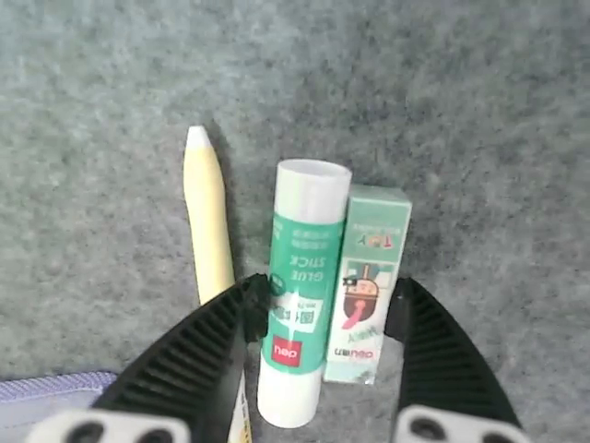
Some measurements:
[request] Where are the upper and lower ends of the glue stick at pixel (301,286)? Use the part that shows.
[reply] (315,160) and (285,428)
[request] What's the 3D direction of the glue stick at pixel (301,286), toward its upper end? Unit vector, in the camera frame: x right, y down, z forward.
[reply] [0.09, -0.93, -0.34]
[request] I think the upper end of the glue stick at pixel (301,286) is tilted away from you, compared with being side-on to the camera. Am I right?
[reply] No.
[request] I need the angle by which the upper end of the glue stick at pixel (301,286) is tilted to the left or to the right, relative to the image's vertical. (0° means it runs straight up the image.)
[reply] 6 degrees to the right.
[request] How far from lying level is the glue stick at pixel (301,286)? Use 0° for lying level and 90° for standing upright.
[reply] 1 degree.
